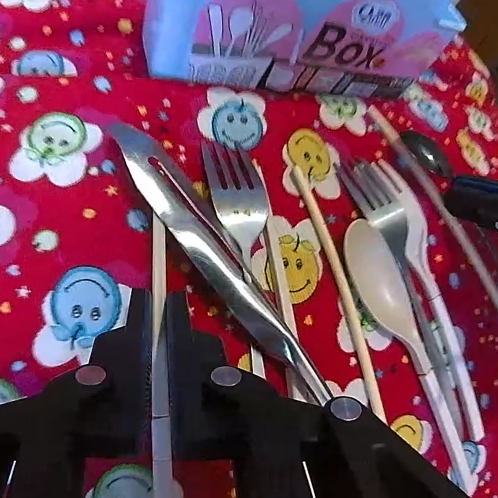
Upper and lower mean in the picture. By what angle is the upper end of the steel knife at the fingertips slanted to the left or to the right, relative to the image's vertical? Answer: 37 deg to the left
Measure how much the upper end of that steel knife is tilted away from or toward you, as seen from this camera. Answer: 4 deg away from me
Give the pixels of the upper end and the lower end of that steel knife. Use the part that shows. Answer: (112,119) and (323,404)
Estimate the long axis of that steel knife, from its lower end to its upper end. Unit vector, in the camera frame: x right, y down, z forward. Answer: (-0.61, -0.79, 0.04)
